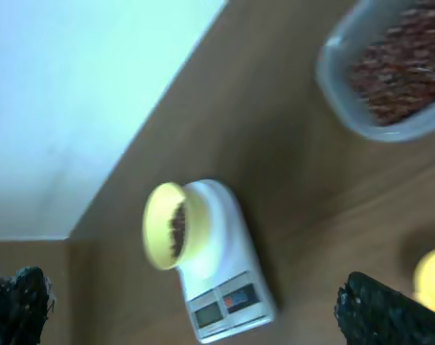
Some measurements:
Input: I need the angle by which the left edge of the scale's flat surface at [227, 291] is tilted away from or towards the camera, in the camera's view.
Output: Away from the camera by 47 degrees.
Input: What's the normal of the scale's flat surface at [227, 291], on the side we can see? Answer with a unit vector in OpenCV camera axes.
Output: x=-0.73, y=-0.02, z=-0.68
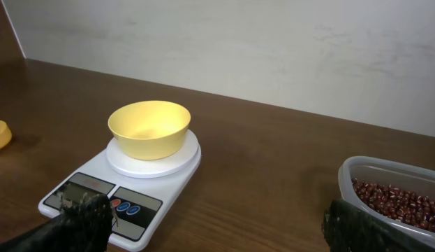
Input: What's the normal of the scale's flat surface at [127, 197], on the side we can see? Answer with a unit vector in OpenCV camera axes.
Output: x=0.02, y=-0.81, z=-0.59
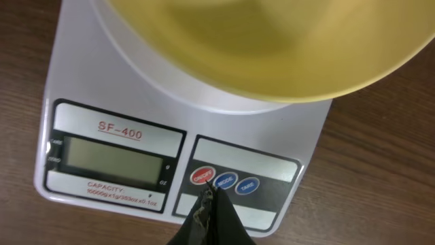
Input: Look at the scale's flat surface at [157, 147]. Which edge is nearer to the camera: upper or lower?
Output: The upper edge.
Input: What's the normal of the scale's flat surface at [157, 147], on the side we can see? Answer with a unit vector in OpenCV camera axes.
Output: x=0.12, y=0.27, z=-0.96
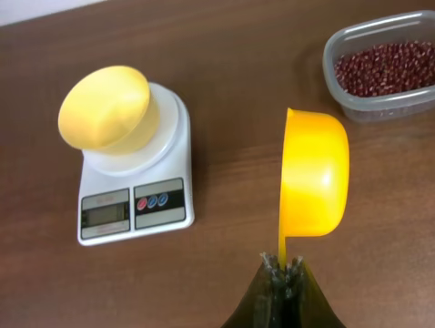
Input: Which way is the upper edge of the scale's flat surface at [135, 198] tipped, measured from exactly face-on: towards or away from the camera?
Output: Away from the camera.
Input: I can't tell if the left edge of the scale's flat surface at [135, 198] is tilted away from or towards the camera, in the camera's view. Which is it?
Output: Away from the camera.
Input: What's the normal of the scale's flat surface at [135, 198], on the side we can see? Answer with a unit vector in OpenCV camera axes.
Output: x=-0.34, y=-0.26, z=-0.90
